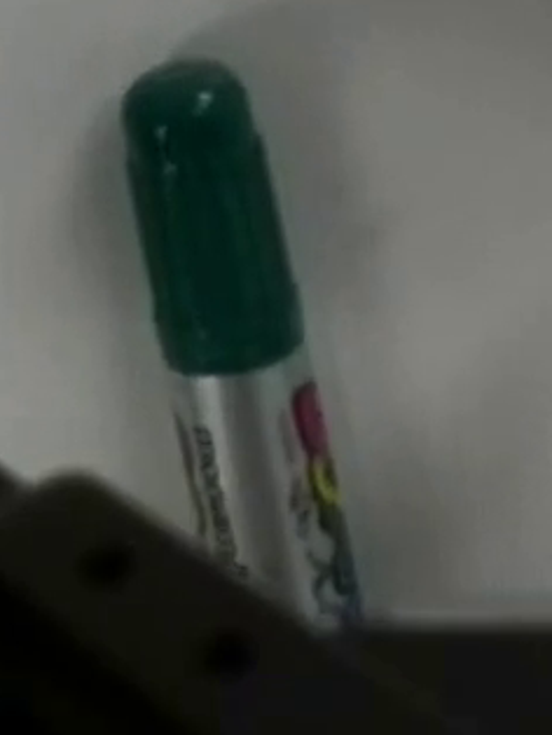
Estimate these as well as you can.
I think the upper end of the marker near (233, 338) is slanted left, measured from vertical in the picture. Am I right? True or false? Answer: true
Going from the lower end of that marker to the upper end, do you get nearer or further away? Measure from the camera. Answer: nearer
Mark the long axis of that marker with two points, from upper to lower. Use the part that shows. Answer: (177, 61) and (292, 634)
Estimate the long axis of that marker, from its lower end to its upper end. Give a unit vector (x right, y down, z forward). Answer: (-0.17, -0.91, -0.38)
